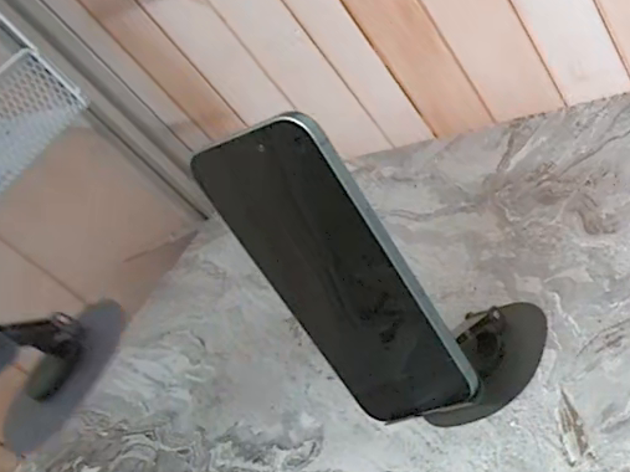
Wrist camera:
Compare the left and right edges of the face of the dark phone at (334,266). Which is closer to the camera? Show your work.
Normal (right, down, forward): [-0.52, 0.48, -0.71]
Result: right

